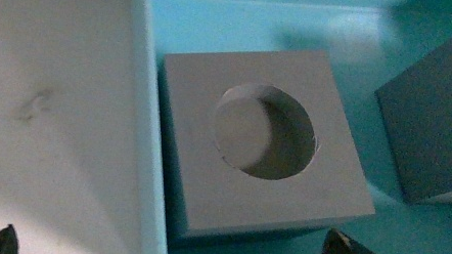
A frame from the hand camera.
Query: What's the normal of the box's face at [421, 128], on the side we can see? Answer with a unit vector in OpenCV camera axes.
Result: x=-0.95, y=-0.03, z=-0.32
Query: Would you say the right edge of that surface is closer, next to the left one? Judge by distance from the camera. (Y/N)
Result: Y
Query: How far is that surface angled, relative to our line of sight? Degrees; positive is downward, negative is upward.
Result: -3
